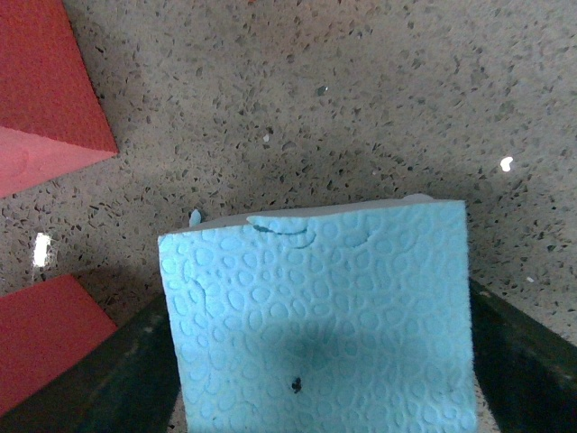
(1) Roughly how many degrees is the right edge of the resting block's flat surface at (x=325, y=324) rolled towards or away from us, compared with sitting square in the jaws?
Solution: towards by 2°
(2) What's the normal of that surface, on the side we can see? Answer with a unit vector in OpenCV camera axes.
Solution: x=-0.02, y=0.03, z=-1.00
